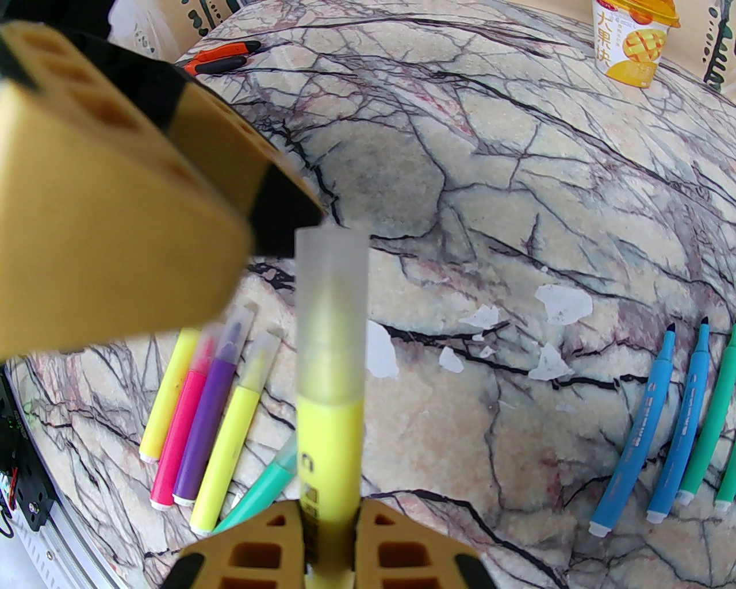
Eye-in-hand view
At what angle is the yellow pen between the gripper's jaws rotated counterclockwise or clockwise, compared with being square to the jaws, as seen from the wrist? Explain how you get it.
Ends: upper x=335, y=227; lower x=326, y=588
Axis, lower to upper (right, down, forward): x=0.03, y=-1.00, z=-0.07
Fingers: x=-0.08, y=-0.45, z=0.89
Result: 2° CW
